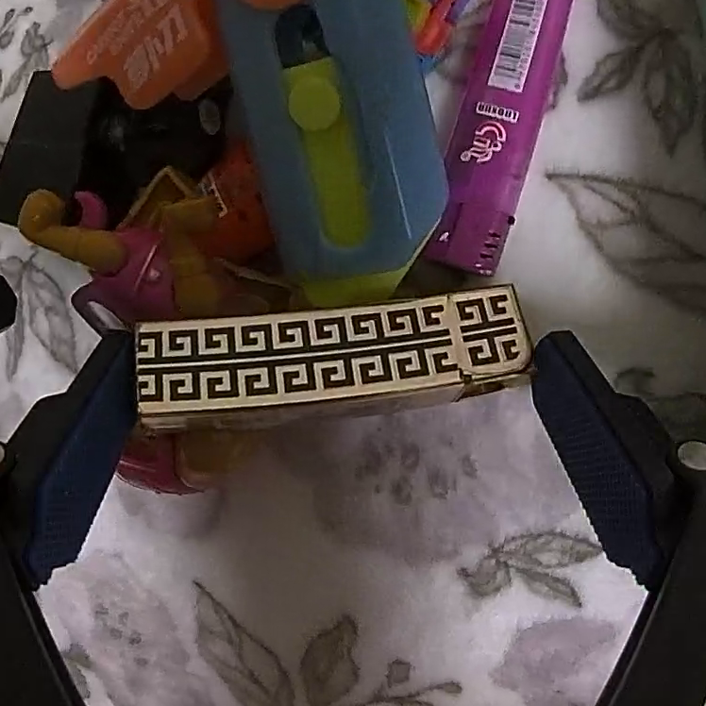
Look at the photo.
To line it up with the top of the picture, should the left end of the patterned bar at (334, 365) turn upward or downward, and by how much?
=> turn it 7 deg up
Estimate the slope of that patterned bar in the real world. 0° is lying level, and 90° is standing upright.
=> 25 deg
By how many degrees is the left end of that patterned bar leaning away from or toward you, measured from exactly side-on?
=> 3 deg toward
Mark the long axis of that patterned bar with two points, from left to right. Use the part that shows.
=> (136, 380) and (530, 334)
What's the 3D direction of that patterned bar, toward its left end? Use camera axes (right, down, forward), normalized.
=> x=-0.99, y=0.12, z=-0.08
